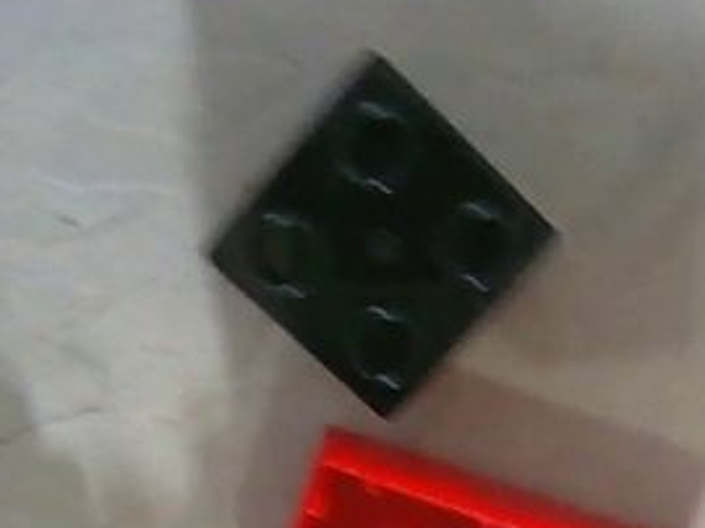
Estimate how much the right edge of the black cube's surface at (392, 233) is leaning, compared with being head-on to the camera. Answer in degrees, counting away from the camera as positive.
5

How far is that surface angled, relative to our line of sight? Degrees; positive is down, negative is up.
4

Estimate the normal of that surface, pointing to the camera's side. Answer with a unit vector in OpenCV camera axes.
(0.04, 0.09, -0.99)

